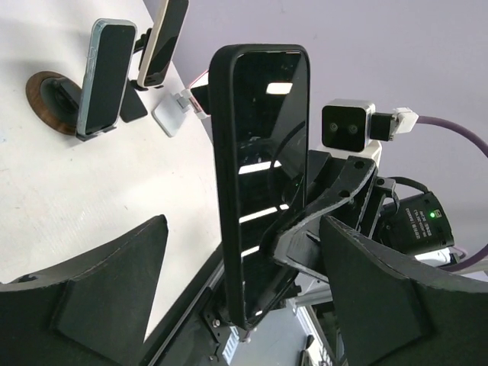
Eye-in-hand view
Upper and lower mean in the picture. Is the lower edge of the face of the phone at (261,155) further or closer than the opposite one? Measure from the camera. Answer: Further.
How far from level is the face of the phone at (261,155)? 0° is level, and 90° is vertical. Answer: 36 deg.
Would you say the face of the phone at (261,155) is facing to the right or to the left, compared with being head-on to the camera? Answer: To the right.
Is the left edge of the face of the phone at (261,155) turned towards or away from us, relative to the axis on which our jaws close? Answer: Towards us.
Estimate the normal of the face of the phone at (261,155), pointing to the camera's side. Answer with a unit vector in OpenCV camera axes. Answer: [0.76, 0.23, -0.61]
